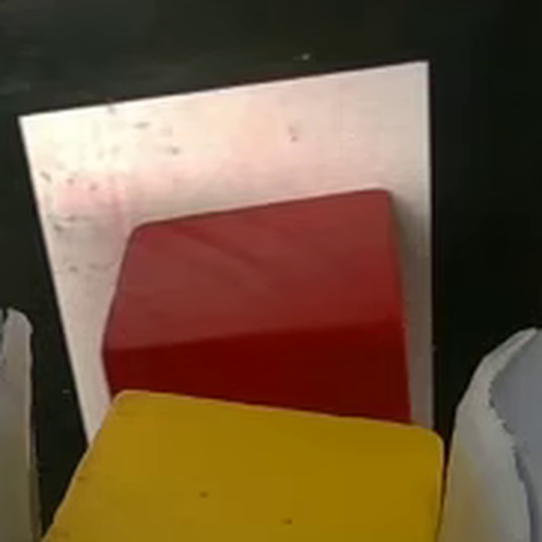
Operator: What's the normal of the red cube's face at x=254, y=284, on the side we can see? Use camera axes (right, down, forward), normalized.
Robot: (-0.12, -0.87, -0.48)
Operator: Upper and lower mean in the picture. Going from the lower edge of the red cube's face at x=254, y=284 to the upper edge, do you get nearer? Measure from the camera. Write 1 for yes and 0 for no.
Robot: 0
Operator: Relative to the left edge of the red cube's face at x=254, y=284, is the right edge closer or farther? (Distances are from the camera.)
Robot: Closer
